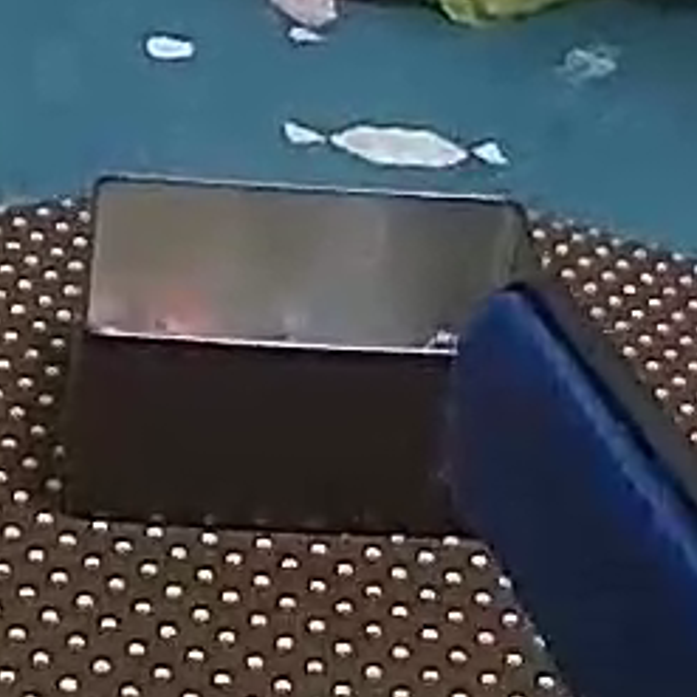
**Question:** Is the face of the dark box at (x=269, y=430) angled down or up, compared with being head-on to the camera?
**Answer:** Down

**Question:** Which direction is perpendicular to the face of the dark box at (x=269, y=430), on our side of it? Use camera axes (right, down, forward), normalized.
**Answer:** (0.09, 0.56, -0.82)

